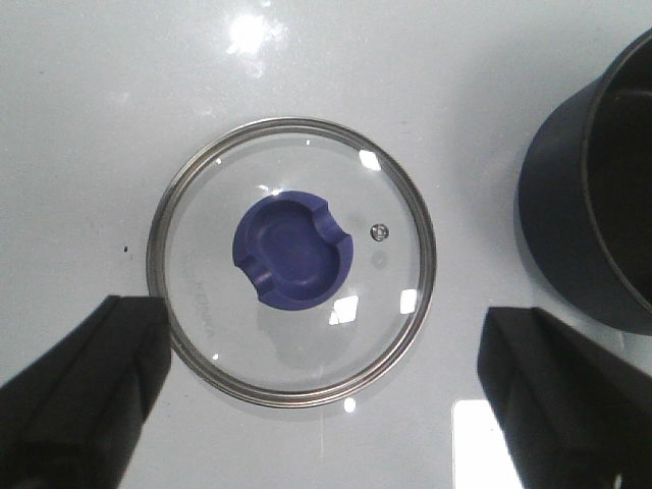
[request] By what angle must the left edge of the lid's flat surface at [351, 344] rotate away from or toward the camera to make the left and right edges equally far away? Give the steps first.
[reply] Normal (right, down, forward): x=0.06, y=-0.06, z=-1.00
Result: Turn it 6 deg away from the camera.
